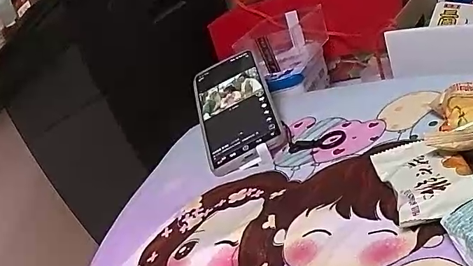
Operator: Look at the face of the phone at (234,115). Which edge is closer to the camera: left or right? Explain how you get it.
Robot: Normal (right, down, forward): [-0.39, -0.62, -0.68]
Result: Right
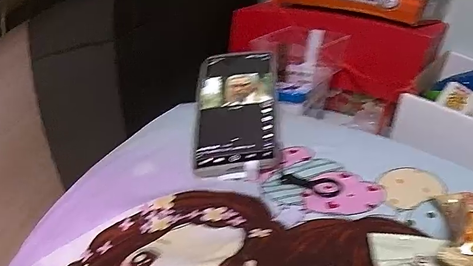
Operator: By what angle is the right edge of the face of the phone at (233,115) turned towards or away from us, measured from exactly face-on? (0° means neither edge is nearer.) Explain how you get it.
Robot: Normal (right, down, forward): [-0.06, -0.65, -0.76]
Result: Towards by 5 degrees
